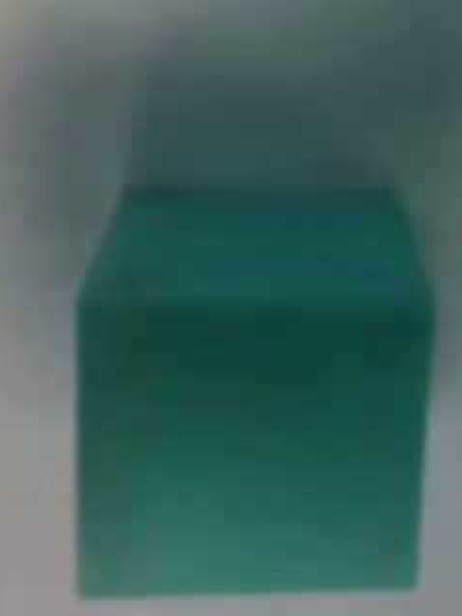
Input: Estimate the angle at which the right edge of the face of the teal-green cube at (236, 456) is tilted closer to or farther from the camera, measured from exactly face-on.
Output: 2° closer to the camera
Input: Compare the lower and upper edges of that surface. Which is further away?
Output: The lower edge
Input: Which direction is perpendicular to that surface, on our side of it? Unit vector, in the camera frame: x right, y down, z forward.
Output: [-0.03, 0.31, -0.95]
